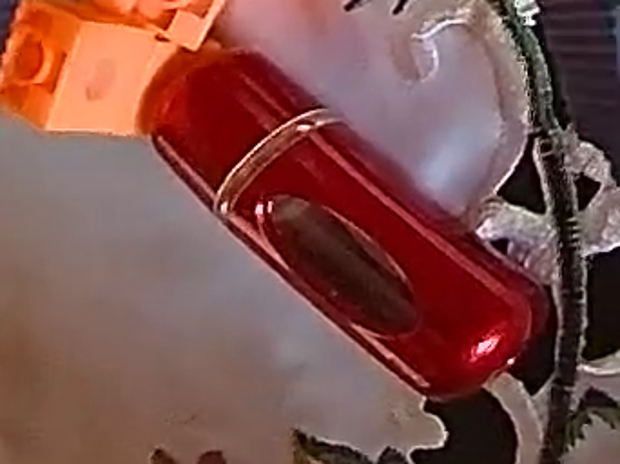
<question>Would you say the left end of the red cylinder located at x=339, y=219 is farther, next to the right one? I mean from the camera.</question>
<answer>Yes.</answer>
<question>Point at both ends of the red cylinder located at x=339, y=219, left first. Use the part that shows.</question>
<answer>x=179, y=61 and x=509, y=364</answer>
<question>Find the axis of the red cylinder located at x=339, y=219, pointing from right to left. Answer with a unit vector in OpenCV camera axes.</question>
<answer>(-0.66, -0.69, 0.29)</answer>
